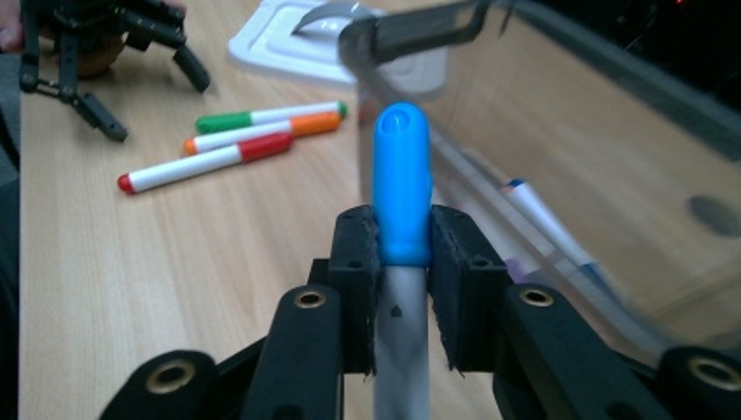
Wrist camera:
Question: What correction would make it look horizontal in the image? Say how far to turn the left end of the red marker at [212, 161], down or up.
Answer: Turn it 15 degrees up.

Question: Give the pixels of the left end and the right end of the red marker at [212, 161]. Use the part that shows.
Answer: [119, 186] and [293, 139]

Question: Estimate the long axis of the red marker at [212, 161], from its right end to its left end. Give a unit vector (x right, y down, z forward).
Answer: x=-0.87, y=0.32, z=-0.37

